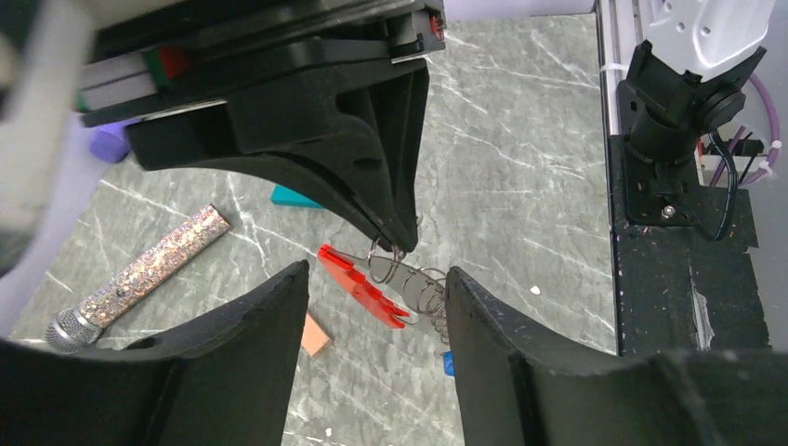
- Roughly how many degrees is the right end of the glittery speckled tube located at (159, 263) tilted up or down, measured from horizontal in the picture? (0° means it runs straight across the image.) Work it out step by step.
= Ends: right (220, 214); left (87, 320)
Result: 39 deg up.
